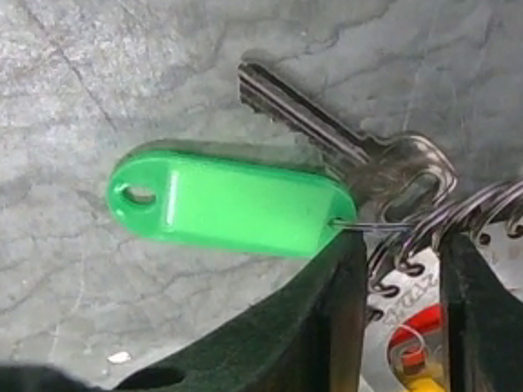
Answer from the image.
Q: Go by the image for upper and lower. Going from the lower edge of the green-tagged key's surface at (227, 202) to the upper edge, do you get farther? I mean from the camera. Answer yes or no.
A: No.
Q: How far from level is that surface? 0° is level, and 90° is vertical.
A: 6 degrees.
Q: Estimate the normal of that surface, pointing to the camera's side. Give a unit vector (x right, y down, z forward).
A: x=-0.01, y=0.55, z=-0.83
